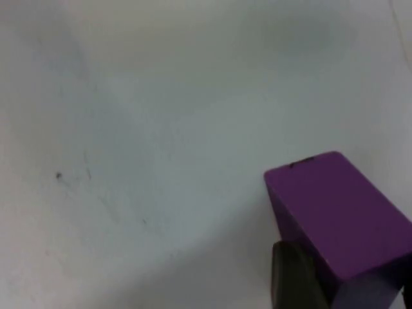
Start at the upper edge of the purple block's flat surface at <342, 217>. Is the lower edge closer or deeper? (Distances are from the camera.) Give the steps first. Normal (right, down, forward): x=-0.09, y=-0.75, z=-0.66
Result: Closer.
